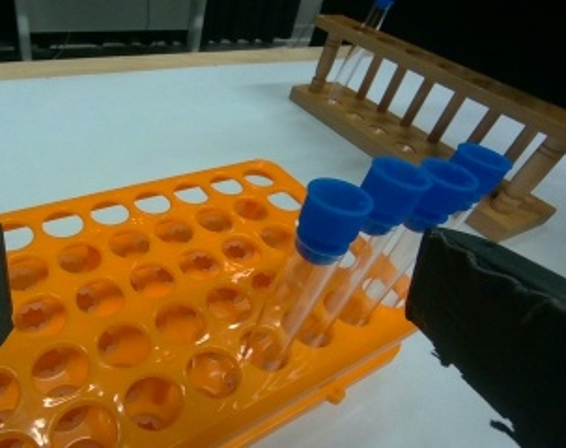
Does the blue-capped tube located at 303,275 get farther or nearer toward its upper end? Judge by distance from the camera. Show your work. Ends: upper 350,184; lower 257,366
Axis, lower to upper (right, down, forward): (0.26, -0.69, -0.67)
Result: Nearer.
